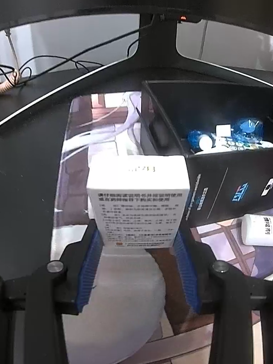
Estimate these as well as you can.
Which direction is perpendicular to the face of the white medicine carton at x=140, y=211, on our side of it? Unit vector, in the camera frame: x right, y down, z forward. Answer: x=-0.02, y=0.76, z=-0.65
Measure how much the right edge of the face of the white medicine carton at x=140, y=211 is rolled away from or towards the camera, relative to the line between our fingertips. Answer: 1° towards the camera
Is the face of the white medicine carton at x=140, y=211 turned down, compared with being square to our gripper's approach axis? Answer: Yes
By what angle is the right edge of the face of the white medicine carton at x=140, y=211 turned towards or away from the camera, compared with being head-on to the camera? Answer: 1° towards the camera
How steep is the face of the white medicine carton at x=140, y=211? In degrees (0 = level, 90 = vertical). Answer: 86°
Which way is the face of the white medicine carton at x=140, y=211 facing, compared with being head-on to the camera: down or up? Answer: Down
